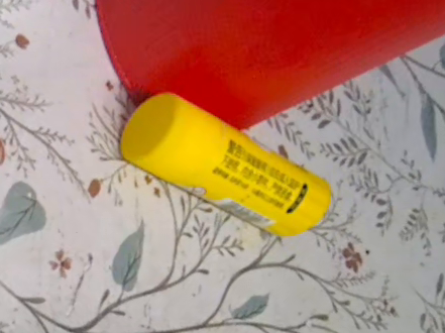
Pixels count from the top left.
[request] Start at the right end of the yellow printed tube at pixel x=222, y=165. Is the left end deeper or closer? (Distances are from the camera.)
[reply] Closer.
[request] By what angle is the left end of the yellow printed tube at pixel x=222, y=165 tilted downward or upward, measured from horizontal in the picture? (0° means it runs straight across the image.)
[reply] Upward by 28°.
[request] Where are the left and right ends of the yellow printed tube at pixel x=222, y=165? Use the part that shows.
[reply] x=131, y=117 and x=321, y=219
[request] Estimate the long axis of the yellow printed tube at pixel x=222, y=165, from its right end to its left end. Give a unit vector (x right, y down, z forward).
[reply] x=-0.58, y=-0.39, z=-0.72
